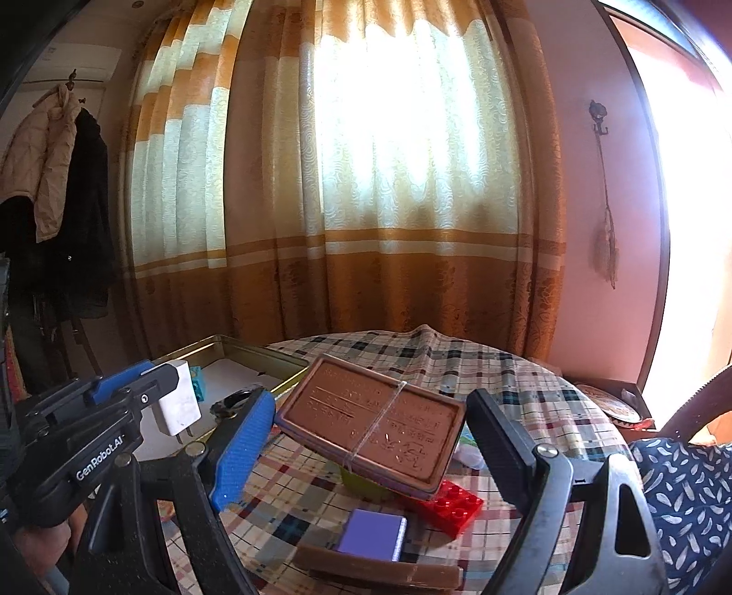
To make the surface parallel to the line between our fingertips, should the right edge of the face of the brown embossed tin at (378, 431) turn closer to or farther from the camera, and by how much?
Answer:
Turn it 4 degrees farther from the camera
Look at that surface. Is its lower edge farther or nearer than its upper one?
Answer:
Nearer
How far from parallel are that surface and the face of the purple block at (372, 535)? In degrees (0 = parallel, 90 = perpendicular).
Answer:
27 degrees
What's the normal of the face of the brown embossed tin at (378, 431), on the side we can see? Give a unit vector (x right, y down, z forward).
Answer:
[-0.07, -0.77, -0.63]
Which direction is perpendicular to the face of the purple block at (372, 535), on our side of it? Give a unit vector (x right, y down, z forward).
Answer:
[0.02, -0.97, -0.22]
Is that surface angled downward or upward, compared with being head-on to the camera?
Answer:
Upward
